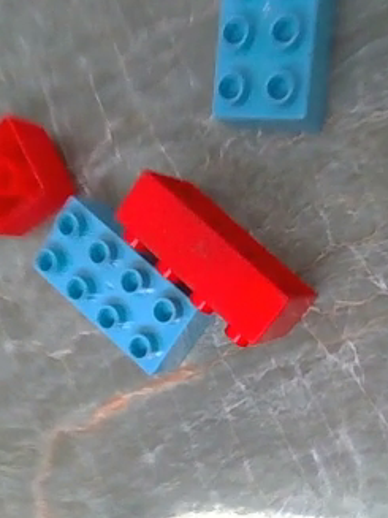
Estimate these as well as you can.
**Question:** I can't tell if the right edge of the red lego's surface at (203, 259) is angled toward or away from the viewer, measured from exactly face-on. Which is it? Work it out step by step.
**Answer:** Normal (right, down, forward): (-0.46, 0.02, -0.89)
Result: Toward

